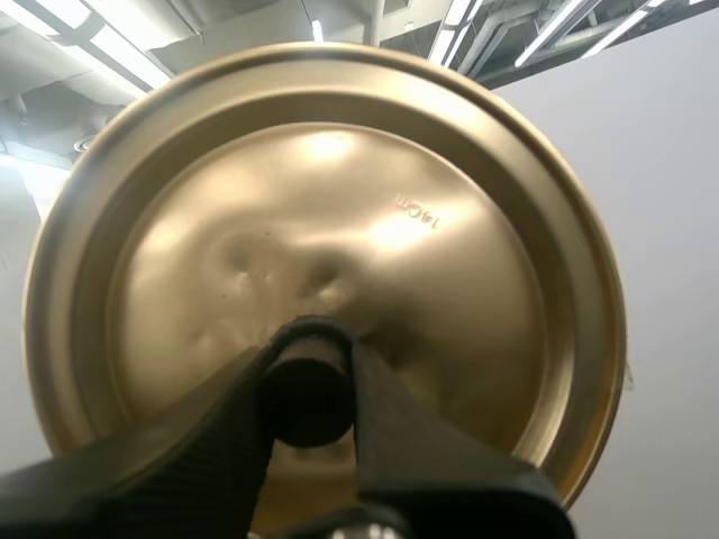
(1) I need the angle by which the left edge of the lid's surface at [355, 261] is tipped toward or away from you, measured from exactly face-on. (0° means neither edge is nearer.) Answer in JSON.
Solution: {"direction": "away", "degrees": 3}
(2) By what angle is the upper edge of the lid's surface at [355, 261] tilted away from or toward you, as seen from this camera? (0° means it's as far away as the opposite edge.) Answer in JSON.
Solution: {"direction": "toward", "degrees": 6}
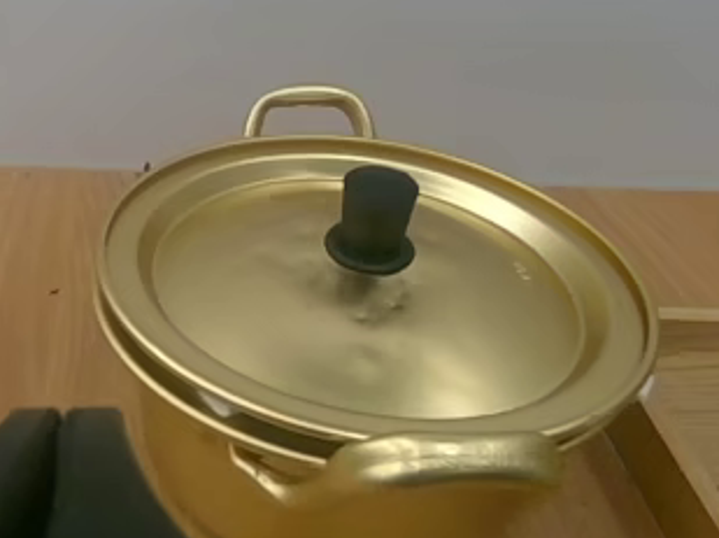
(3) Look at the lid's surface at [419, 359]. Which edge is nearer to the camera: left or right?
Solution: the left edge
